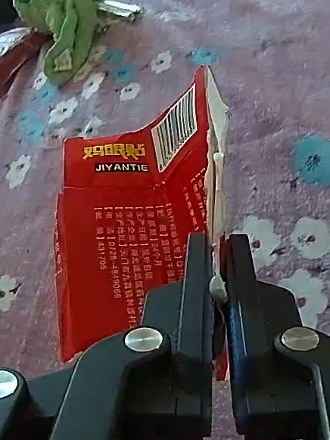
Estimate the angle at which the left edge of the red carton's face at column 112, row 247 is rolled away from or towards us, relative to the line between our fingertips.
Towards us by 1°.

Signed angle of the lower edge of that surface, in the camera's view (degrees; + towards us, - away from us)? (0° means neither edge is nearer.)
23

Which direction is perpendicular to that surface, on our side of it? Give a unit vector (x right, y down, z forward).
(-0.06, -0.44, -0.90)

